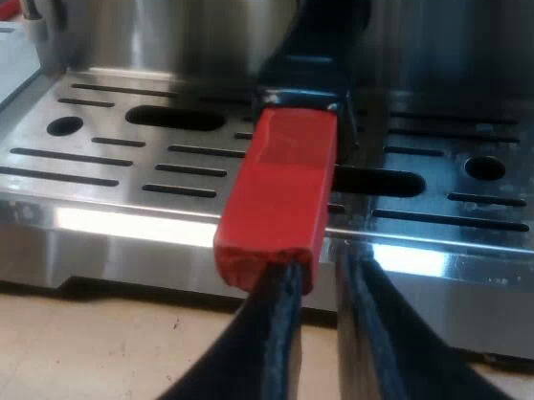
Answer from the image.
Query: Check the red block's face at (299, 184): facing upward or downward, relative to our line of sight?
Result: up
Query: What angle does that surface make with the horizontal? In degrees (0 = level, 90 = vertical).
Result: 3°
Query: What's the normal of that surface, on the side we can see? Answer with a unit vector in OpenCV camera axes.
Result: [-0.04, -0.72, -0.69]
